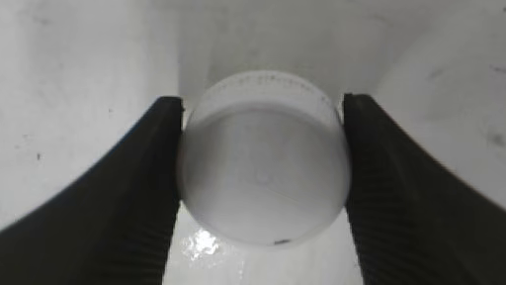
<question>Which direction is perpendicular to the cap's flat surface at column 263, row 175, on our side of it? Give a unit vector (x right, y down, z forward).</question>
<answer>x=-0.05, y=0.48, z=-0.88</answer>
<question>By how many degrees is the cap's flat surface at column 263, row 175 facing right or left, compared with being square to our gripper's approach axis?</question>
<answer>3° left</answer>
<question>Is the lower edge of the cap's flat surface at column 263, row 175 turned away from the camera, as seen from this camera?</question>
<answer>yes</answer>
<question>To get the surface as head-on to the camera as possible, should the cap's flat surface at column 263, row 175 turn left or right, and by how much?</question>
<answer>turn it 2° right</answer>
